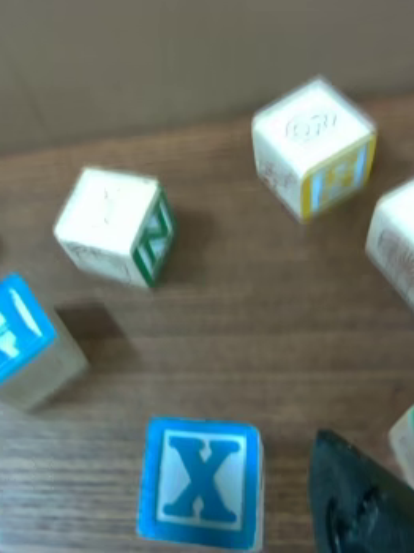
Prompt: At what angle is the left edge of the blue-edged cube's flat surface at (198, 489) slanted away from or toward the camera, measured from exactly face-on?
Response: Away by 6 degrees

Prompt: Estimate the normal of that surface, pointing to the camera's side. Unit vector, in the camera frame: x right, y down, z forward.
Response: [-0.09, -0.46, -0.88]

